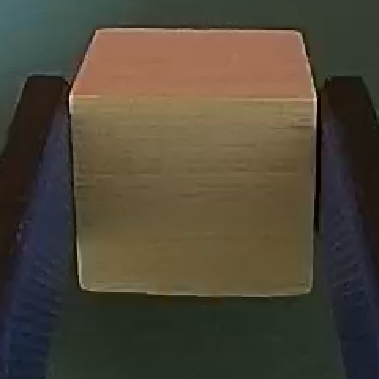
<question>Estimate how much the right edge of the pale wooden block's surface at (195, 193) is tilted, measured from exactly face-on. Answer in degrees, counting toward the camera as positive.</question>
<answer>1</answer>
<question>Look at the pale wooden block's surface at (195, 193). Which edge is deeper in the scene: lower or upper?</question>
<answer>the lower edge</answer>
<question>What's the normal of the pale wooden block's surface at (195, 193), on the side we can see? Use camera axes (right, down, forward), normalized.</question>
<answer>x=-0.02, y=0.50, z=-0.87</answer>
